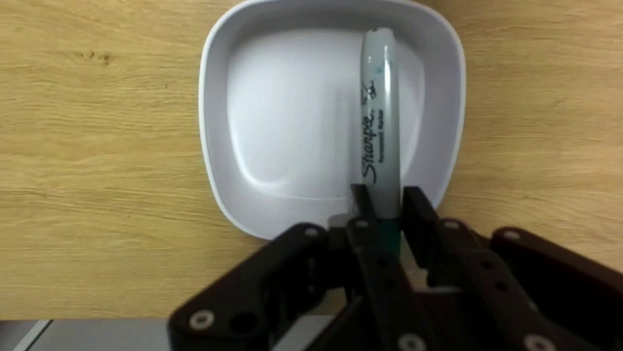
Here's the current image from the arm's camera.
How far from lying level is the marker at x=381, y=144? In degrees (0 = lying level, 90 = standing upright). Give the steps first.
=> Ends: lower x=387, y=254; upper x=376, y=28
Axis, upper to lower (right, down, forward): (0.05, 1.00, 0.00)
Up: (0.05, 0.38, -0.92)
Result: 23°
